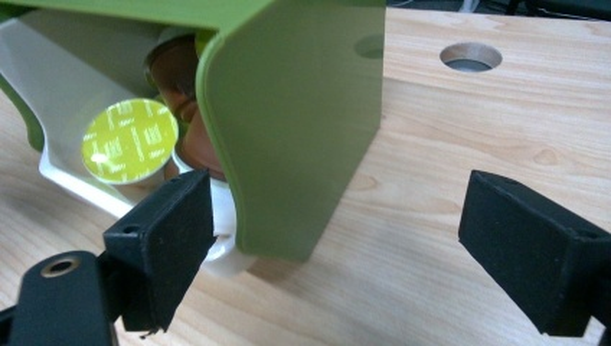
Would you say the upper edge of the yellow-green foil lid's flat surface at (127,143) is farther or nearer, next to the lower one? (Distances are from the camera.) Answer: Farther.
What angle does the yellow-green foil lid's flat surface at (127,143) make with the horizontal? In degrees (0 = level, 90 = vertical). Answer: 24°.
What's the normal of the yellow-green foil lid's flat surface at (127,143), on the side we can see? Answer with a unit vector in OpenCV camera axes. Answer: [-0.05, -0.30, -0.95]
